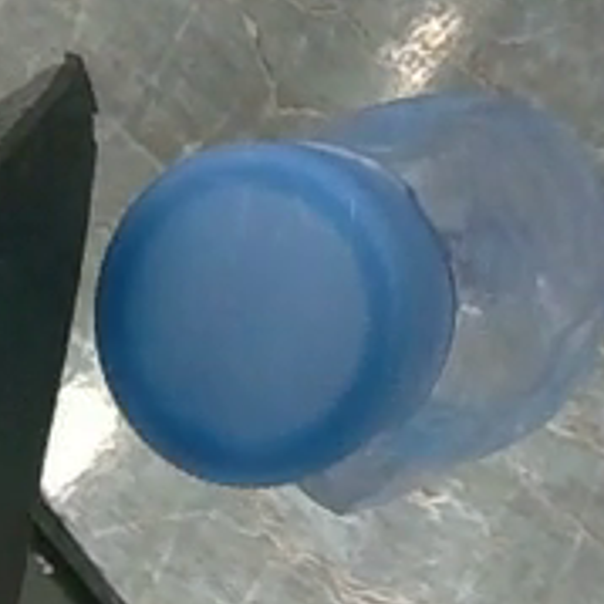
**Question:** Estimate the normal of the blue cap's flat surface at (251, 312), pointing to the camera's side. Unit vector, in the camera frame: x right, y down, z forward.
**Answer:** (-0.24, 0.02, -0.97)

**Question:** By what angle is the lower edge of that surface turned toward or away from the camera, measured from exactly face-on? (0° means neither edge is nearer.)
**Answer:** 1 deg away

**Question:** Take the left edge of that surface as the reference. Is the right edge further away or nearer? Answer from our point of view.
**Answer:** nearer

